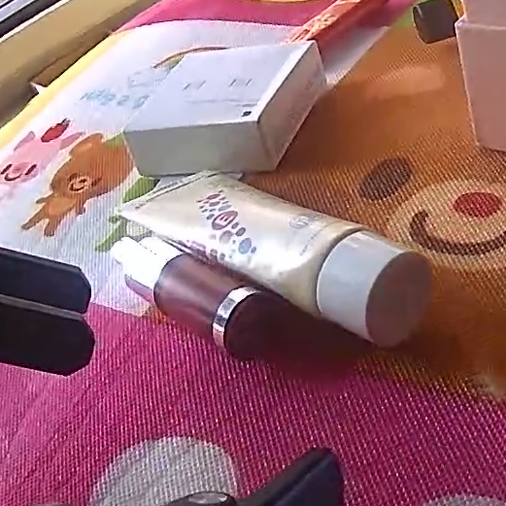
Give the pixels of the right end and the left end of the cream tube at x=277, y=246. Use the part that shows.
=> x=425, y=310 and x=131, y=180
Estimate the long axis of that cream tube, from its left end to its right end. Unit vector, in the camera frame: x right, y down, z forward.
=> [0.59, 0.27, -0.76]
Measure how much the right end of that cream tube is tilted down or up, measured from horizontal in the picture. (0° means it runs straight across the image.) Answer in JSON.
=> {"direction": "down", "degrees": 24}
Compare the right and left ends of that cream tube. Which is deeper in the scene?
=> Left
